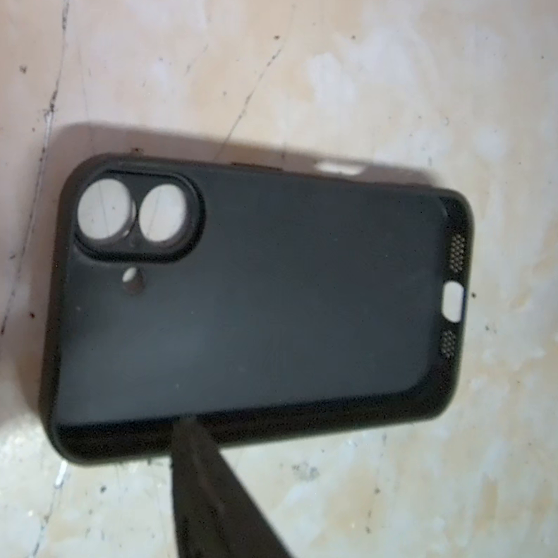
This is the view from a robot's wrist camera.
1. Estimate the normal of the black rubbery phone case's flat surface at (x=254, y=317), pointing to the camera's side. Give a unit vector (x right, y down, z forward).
[0.67, 0.20, -0.72]
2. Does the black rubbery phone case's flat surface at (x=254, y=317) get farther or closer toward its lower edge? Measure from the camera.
Farther
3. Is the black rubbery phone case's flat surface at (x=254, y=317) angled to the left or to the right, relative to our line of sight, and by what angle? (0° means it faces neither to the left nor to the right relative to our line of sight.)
Right by 41°
